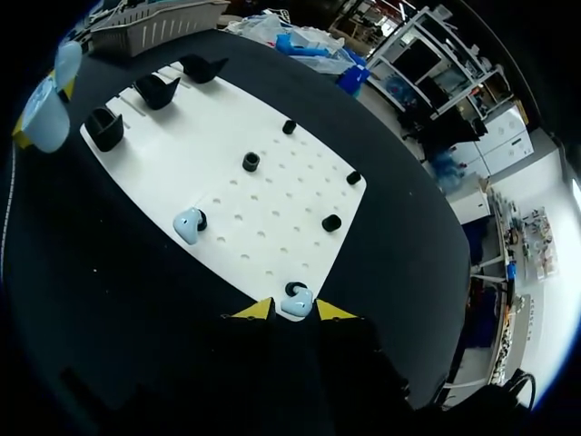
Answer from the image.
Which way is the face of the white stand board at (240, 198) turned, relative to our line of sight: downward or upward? Up
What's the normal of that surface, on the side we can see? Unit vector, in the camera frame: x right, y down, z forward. x=0.36, y=-0.31, z=-0.88
